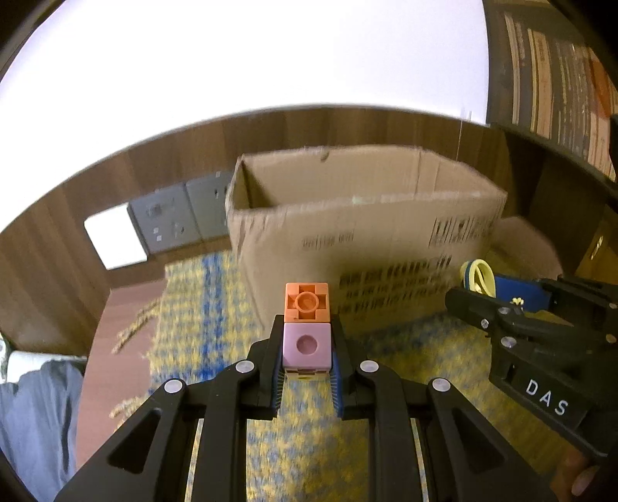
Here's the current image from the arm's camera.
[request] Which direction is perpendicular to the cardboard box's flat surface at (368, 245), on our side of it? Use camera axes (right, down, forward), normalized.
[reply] x=0.18, y=0.59, z=-0.79
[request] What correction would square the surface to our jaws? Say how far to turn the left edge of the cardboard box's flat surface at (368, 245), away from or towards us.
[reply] turn it away from us by 9 degrees
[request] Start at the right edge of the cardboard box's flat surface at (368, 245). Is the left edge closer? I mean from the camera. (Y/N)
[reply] Y
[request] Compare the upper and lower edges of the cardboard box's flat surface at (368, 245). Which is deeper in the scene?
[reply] lower
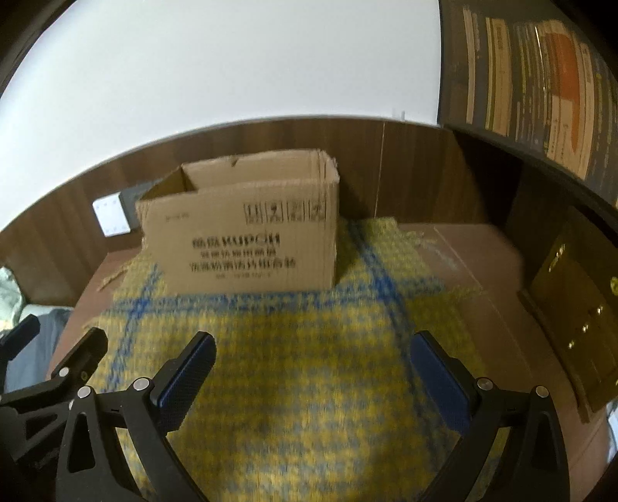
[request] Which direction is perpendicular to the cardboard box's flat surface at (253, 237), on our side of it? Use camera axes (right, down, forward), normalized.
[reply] x=0.04, y=0.61, z=-0.79
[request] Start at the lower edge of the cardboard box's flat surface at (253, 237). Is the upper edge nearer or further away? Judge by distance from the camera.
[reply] nearer
